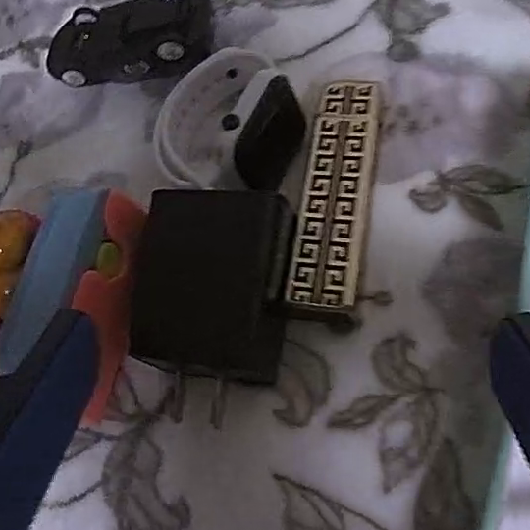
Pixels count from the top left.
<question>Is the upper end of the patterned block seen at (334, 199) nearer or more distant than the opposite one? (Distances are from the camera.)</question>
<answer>More distant</answer>
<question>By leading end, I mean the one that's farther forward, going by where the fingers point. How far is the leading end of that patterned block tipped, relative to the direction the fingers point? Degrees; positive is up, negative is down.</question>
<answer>45</answer>
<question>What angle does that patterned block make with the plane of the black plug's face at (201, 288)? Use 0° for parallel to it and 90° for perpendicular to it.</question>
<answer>7 deg</answer>
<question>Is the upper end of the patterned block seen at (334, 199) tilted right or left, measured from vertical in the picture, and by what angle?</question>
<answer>7 deg right</answer>
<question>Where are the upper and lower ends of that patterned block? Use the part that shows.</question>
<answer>(348, 77) and (318, 320)</answer>
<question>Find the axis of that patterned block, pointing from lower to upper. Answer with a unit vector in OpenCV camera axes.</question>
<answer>x=0.16, y=-0.93, z=0.33</answer>
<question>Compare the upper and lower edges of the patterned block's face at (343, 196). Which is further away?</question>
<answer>The upper edge</answer>
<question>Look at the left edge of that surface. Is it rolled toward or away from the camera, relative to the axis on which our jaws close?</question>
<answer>Away from the camera</answer>
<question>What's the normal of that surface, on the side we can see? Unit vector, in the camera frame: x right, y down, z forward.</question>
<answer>x=-0.22, y=-0.36, z=-0.91</answer>
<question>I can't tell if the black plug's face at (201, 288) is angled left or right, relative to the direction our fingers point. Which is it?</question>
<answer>Left</answer>
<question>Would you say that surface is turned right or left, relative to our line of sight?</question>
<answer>Left</answer>
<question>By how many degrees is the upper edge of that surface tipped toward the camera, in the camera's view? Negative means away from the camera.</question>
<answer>-13</answer>
